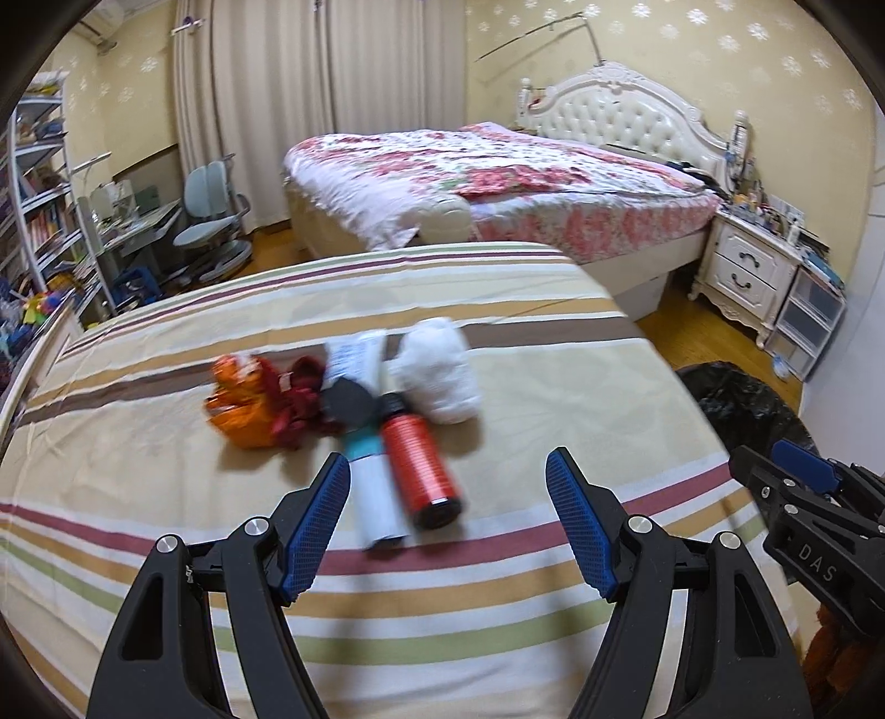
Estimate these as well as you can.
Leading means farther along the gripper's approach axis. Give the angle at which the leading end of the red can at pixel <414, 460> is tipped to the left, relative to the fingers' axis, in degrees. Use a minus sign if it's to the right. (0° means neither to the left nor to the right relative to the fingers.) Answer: 25
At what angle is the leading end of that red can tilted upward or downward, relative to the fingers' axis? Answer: 29° up
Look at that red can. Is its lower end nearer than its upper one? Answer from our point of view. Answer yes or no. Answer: yes
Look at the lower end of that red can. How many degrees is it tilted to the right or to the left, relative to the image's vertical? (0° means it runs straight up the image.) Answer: 23° right
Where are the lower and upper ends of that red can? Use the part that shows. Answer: <443, 526> and <386, 394>
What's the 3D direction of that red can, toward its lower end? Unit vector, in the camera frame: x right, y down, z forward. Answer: [0.38, 0.62, -0.69]
